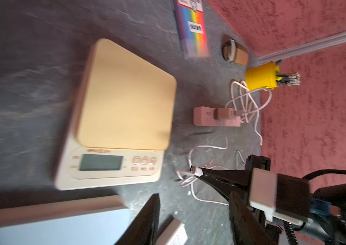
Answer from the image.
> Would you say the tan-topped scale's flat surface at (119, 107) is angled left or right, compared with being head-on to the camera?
right
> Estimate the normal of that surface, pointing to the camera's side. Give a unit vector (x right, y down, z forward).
[0.64, 0.01, -0.77]
